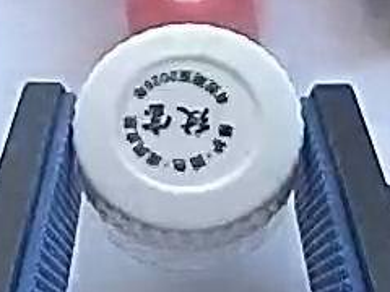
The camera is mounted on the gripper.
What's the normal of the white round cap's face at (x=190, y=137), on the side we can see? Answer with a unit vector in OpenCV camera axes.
x=-0.02, y=-0.35, z=-0.93
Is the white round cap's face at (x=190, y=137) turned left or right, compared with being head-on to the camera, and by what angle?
2 degrees left
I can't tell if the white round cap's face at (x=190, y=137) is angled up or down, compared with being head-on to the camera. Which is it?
Up
